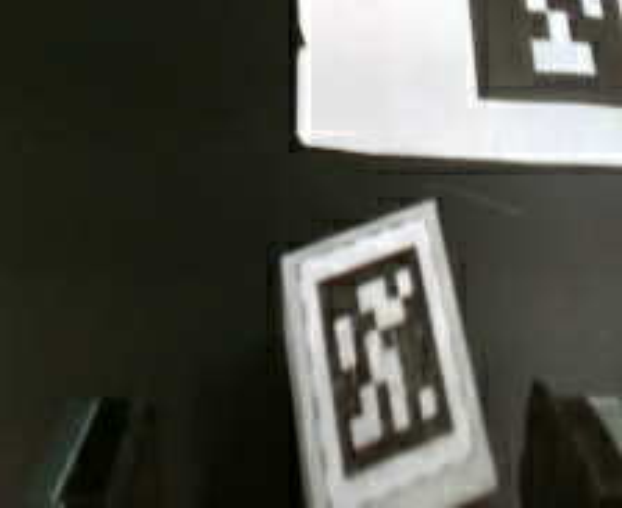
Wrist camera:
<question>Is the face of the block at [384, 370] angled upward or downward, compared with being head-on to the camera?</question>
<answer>Up.</answer>
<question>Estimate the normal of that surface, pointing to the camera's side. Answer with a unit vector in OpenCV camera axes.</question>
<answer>[0.04, -0.32, -0.95]</answer>
